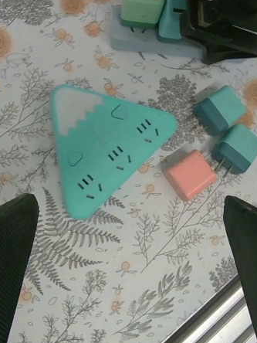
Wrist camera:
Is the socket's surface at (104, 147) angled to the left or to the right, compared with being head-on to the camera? right
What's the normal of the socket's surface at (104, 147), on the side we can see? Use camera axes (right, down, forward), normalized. x=0.28, y=0.02, z=-0.96
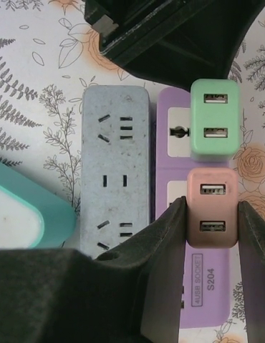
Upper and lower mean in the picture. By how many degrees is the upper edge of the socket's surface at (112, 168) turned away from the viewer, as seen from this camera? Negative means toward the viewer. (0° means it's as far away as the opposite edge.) 5
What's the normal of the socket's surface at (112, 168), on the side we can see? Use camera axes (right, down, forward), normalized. x=-0.17, y=-0.08, z=-0.98
